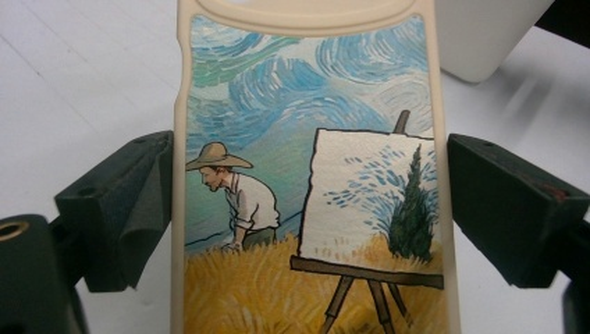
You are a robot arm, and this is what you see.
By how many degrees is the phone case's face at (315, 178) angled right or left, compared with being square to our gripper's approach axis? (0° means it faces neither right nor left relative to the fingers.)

right by 4°

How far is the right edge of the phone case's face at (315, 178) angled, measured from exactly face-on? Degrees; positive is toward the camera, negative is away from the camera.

-7

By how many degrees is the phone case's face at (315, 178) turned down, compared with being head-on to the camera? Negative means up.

-5

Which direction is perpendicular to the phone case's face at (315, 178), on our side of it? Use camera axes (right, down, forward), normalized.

[0.06, -0.13, -0.99]

